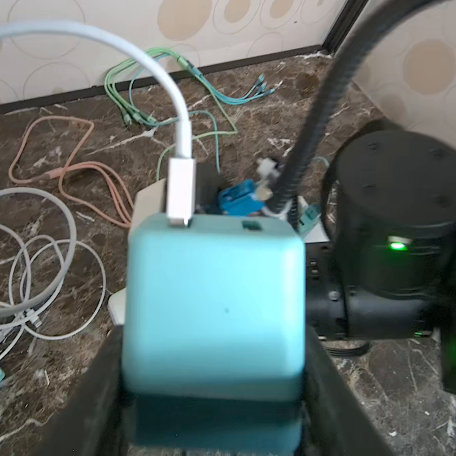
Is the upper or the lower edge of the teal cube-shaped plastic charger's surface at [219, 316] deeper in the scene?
The lower edge
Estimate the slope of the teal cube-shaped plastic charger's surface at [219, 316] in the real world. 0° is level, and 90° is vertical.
37 deg
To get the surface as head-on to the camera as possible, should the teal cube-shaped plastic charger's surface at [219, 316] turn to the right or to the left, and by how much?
Turn it to the left by 1 deg
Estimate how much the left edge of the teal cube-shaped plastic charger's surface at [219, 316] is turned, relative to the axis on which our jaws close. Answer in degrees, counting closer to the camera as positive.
-1
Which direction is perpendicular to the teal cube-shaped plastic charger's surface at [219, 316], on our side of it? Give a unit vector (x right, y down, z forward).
x=0.04, y=0.14, z=-0.99
